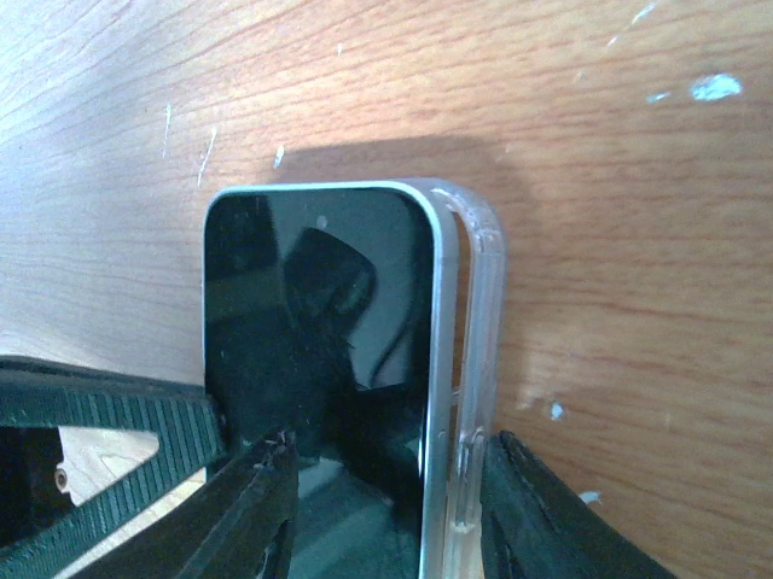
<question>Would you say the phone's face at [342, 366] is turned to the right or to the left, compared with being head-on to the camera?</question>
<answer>Left</answer>
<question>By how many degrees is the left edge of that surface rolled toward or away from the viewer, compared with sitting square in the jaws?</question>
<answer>Away by 34 degrees</answer>
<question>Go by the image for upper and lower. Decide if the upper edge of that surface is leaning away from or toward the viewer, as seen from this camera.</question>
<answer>Toward</answer>
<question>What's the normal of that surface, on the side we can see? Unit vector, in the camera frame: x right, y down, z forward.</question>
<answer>x=-0.57, y=0.09, z=-0.82</answer>
